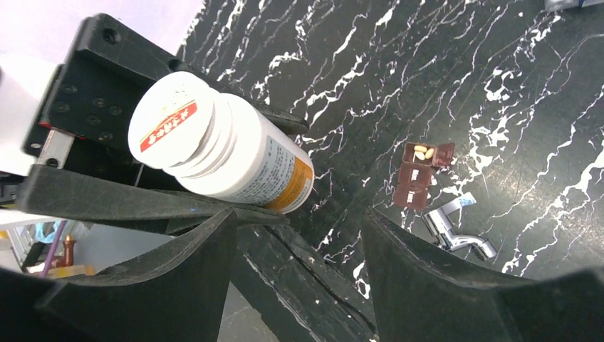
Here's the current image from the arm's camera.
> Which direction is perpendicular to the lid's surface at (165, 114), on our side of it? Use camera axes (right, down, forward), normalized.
x=-0.42, y=-0.31, z=-0.85
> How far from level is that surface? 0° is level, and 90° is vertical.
12 degrees
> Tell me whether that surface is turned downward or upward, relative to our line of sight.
upward
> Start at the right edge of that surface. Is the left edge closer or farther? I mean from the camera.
farther
